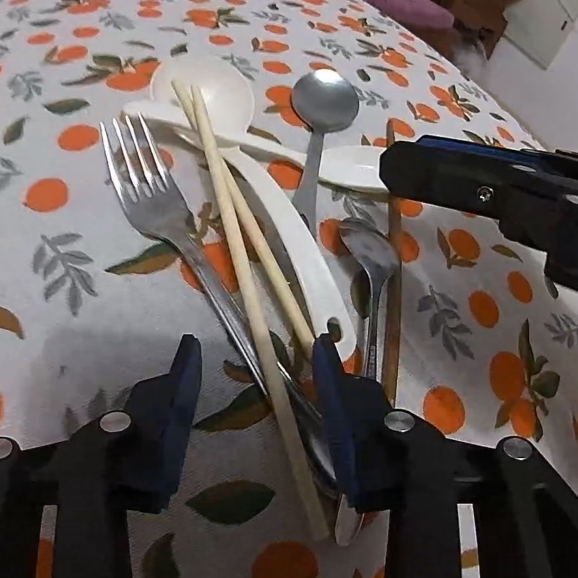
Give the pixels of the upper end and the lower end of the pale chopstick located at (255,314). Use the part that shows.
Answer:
(194,86) and (321,539)
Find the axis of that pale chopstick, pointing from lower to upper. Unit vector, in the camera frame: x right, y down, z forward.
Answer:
x=-0.29, y=-0.92, z=0.27
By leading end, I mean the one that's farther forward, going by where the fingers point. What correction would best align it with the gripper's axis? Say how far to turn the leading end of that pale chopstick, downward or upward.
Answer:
Turn it 51 deg down.
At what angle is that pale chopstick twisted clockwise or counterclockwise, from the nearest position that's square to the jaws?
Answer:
19 deg CCW.
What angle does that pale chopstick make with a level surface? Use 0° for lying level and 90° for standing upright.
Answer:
9 deg.
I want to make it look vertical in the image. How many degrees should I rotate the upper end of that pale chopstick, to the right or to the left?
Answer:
Turn it 16 deg right.
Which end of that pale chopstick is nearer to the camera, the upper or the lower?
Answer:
Lower.
